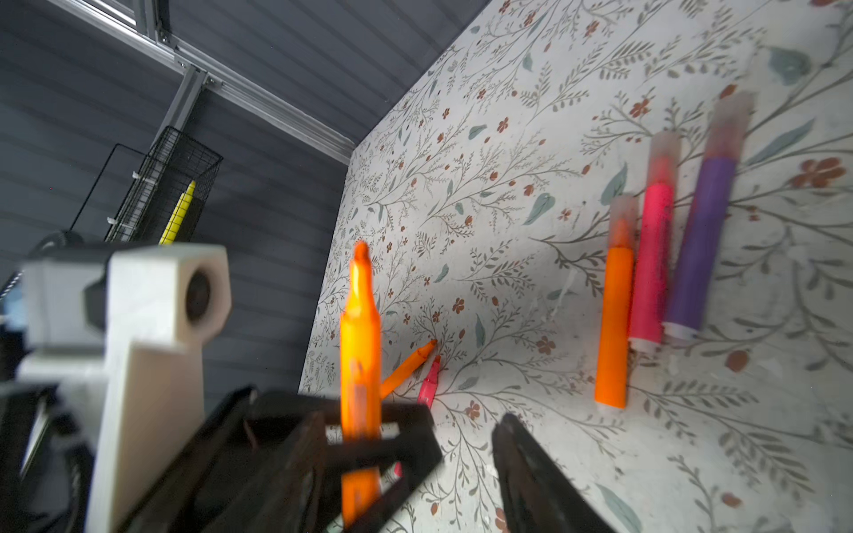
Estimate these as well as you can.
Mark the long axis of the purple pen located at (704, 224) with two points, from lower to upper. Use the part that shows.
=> (677, 338) and (735, 93)
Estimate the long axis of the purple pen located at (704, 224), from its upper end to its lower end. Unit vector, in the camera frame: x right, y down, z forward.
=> x=-0.32, y=0.94, z=-0.10
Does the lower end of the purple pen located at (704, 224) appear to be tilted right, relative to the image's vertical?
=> No.
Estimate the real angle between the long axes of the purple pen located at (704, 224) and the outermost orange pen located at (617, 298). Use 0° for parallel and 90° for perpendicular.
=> 9 deg.
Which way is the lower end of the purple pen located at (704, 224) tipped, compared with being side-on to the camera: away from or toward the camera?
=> Toward.
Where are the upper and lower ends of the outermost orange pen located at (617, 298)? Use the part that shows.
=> (624, 195) and (609, 405)
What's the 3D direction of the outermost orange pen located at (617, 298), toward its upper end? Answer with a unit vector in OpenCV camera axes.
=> x=0.21, y=-0.95, z=0.21
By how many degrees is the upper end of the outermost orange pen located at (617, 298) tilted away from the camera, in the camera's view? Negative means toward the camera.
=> 13
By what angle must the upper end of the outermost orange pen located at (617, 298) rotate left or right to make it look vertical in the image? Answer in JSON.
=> {"turn": "left", "degrees": 4}
